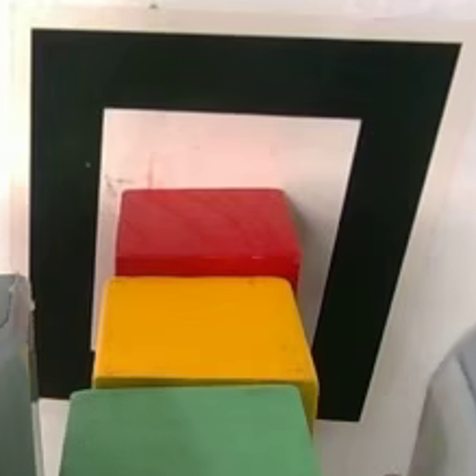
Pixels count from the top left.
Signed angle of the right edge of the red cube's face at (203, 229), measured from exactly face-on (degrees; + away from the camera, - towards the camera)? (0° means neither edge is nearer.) 3
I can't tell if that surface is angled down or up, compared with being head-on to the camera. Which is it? Up.
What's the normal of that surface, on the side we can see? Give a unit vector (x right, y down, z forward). x=0.04, y=-0.91, z=-0.42
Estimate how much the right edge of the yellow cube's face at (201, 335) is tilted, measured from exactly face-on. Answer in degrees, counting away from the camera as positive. 2
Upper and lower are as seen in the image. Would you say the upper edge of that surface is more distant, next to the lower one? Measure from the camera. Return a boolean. True
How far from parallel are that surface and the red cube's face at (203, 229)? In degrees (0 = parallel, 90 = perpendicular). 2 deg.
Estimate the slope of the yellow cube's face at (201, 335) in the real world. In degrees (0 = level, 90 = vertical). 88 deg.
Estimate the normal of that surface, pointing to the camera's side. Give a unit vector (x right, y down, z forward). x=0.03, y=-0.92, z=-0.38
